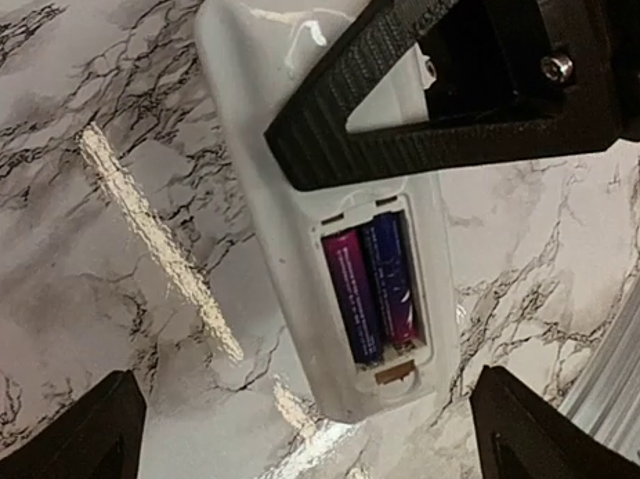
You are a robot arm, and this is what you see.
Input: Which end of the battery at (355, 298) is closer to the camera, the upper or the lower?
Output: upper
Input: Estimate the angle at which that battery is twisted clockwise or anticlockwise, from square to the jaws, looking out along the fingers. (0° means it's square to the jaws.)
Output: 13 degrees anticlockwise
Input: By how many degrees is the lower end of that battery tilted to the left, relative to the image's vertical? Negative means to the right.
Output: -14
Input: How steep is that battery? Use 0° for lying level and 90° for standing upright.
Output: 31 degrees
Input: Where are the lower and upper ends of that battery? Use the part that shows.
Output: (372, 364) and (338, 232)
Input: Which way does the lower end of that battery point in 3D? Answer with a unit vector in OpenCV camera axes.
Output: x=0.24, y=0.85, z=0.47
